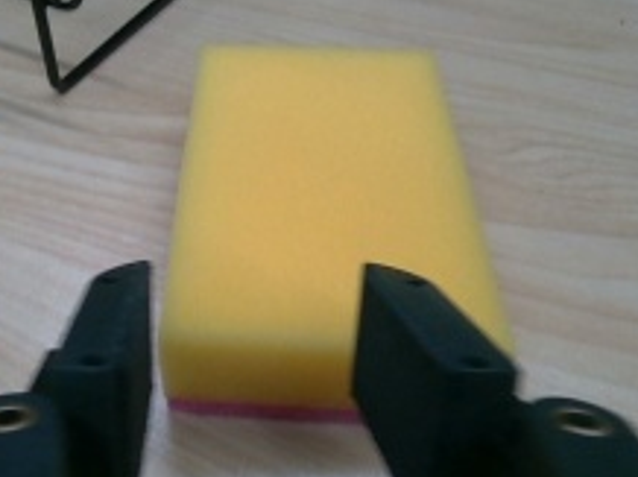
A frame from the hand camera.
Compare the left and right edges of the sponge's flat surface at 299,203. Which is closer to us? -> the left edge
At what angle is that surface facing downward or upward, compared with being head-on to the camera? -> upward by 45°
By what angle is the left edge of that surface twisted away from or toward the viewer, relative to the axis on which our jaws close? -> toward the viewer by 1°
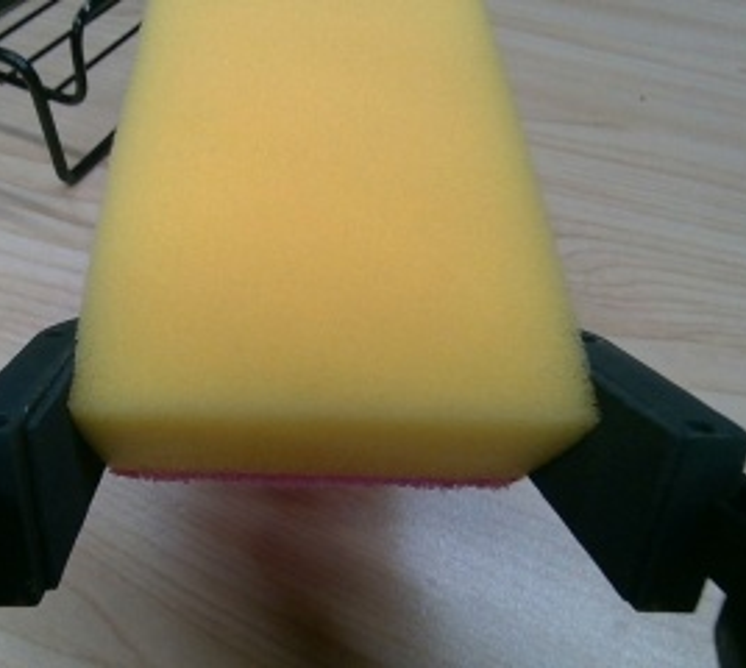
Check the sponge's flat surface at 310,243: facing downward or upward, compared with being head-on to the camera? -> upward
